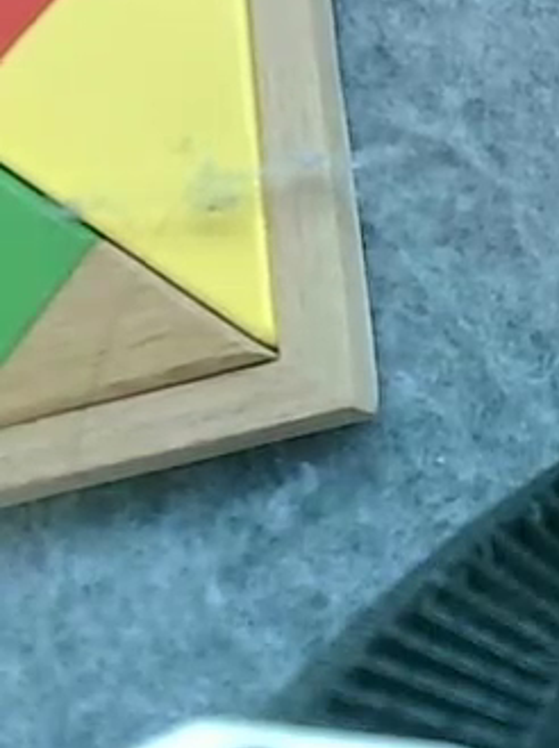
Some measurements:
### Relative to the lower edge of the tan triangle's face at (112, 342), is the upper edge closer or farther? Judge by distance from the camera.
Farther.

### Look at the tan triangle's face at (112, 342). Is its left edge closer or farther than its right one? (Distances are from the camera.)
Farther.

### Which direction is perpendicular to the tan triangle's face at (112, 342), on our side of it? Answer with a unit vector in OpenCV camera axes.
(-0.46, -0.17, -0.87)

